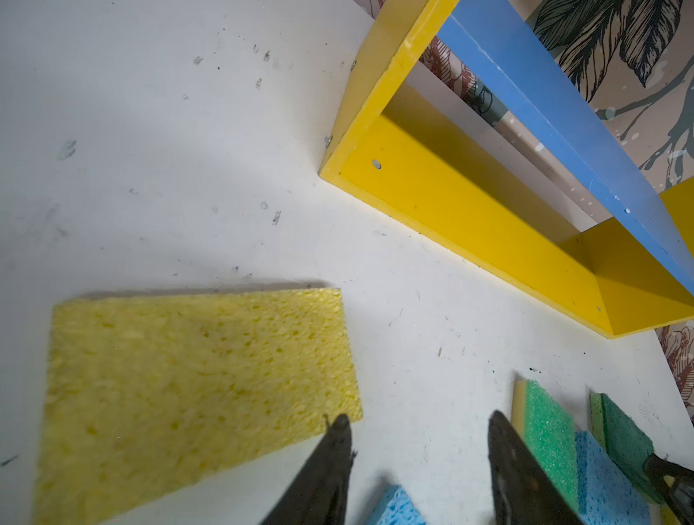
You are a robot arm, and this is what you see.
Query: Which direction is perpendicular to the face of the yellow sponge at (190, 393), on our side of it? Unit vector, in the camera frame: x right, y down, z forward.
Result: [0.42, -0.38, -0.82]
